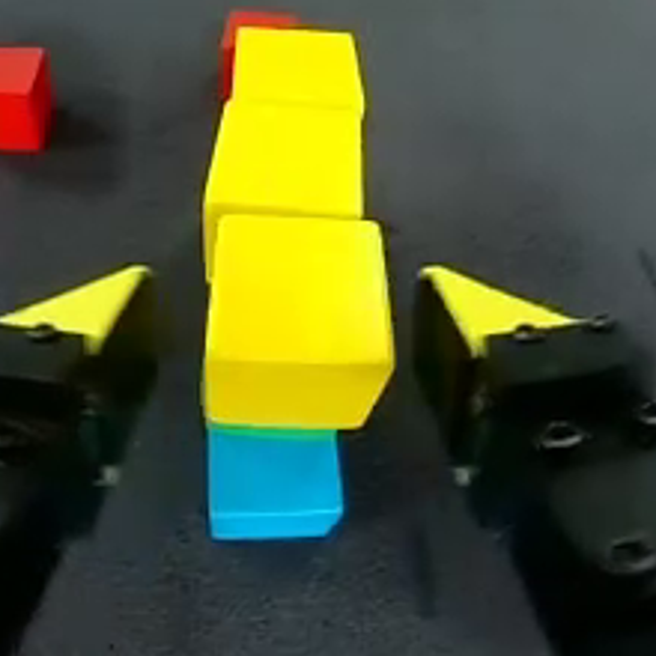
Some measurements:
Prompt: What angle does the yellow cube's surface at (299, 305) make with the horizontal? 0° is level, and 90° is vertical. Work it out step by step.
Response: Normal (right, down, forward): [0.09, -0.52, -0.85]
Up: [0.13, -0.50, -0.86]
Result: 3 degrees

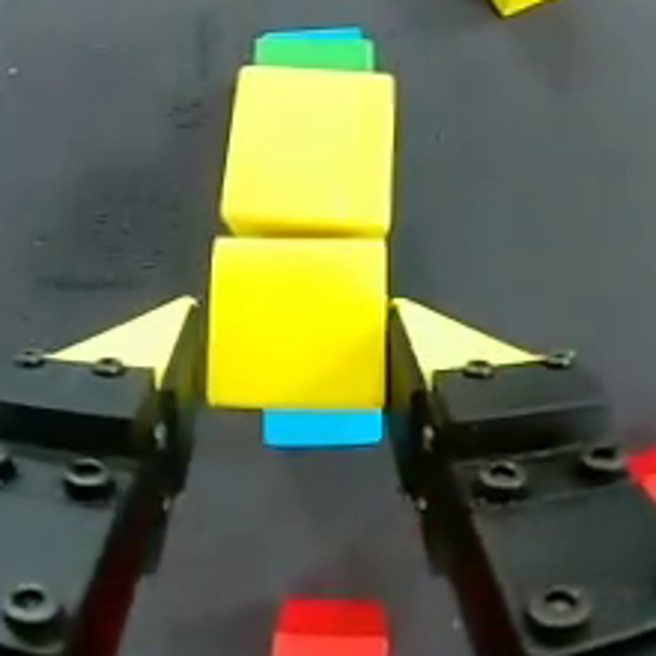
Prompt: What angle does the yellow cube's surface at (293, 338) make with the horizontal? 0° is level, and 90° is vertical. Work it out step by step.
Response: Normal (right, down, forward): [0.05, 0.05, -1.00]
Up: [0.00, -0.06, -1.00]
Result: 7 degrees

